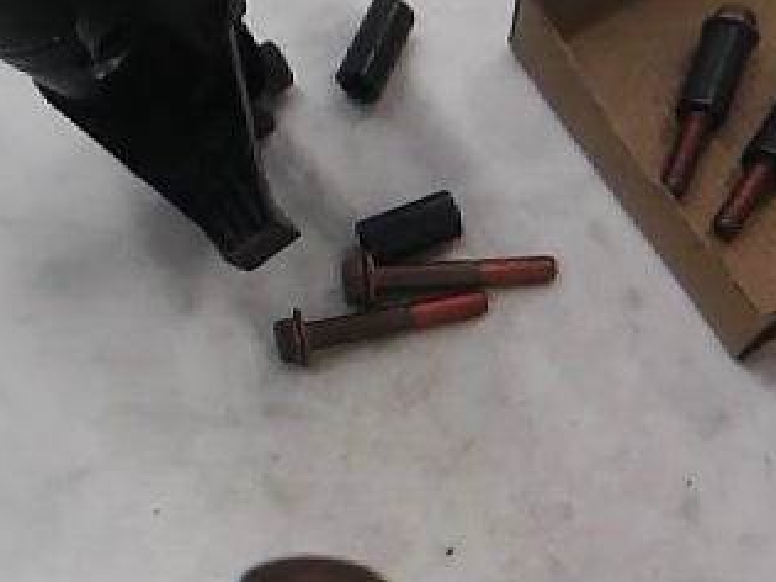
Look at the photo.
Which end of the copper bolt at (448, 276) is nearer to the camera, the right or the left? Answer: left
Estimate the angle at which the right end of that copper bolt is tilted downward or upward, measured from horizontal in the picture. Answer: 3° up
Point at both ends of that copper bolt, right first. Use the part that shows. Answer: (555, 270) and (344, 282)
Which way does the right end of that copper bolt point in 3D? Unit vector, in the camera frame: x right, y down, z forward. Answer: x=0.98, y=-0.05, z=0.17
